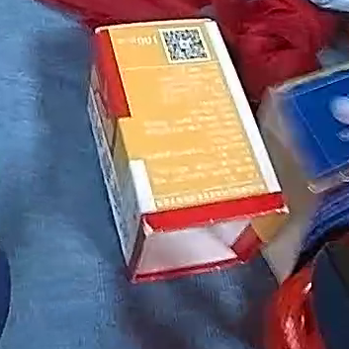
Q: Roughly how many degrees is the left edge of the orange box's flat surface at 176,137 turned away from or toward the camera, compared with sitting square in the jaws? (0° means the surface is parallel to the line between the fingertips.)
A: toward the camera by 11°
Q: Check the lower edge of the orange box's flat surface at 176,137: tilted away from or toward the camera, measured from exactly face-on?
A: toward the camera
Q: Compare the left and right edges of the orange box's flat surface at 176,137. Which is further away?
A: the right edge
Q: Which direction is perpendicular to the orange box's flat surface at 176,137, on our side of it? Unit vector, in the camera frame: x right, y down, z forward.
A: (0.23, -0.42, -0.88)
